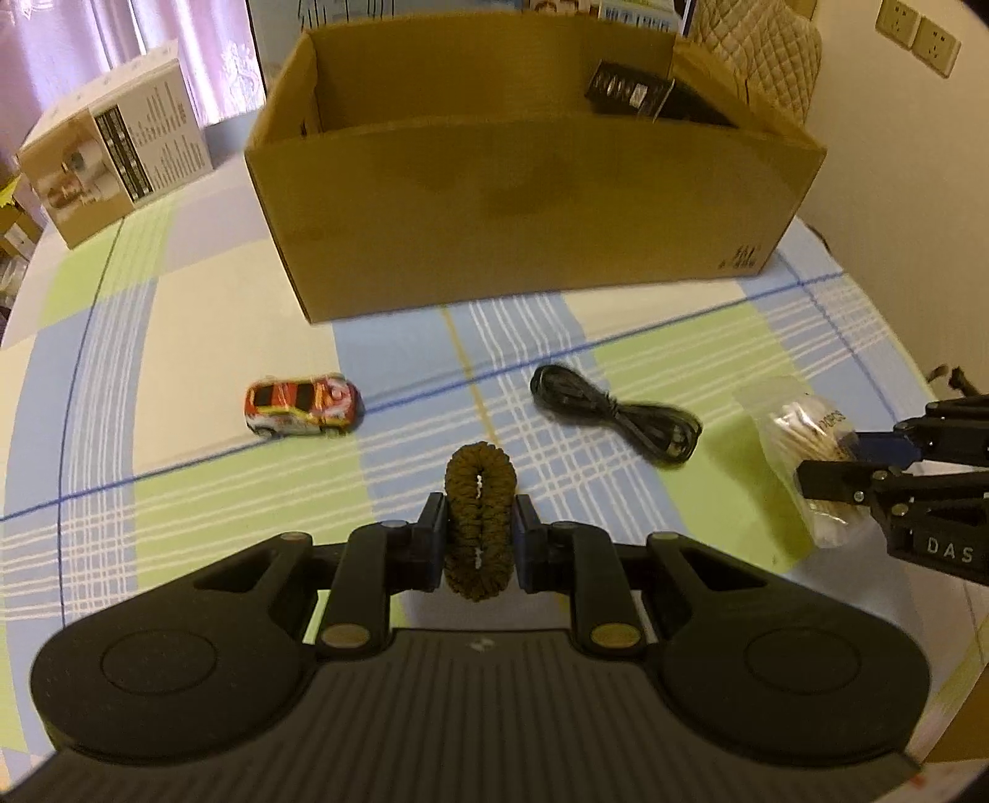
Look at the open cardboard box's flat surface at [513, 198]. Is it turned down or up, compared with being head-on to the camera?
Down
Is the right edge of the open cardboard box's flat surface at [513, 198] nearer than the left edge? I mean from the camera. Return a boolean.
False
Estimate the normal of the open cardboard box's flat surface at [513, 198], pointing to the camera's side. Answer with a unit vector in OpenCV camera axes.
[0.20, 0.88, -0.44]
